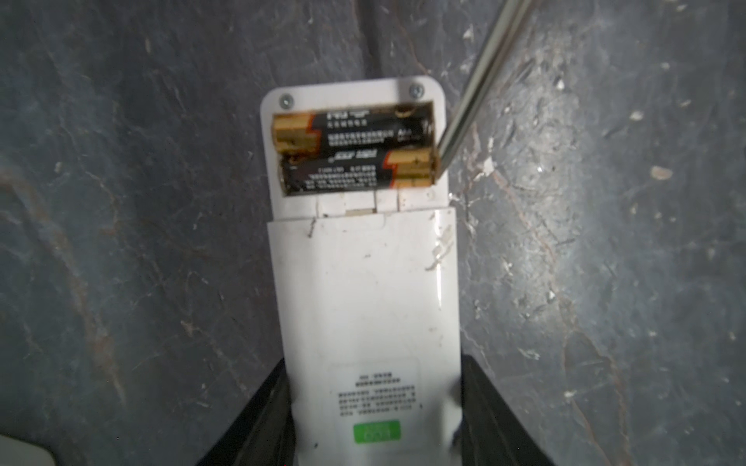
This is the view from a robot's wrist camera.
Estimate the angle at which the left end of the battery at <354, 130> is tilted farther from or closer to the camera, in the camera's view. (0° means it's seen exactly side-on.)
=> farther by 3°
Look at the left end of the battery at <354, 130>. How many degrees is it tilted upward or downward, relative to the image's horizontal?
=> down by 3°
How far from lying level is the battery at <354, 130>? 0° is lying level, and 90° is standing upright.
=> 5°
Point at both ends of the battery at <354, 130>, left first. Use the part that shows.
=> <272, 135> and <433, 126>
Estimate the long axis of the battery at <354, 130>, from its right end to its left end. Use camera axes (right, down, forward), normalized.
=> x=-1.00, y=0.05, z=0.00
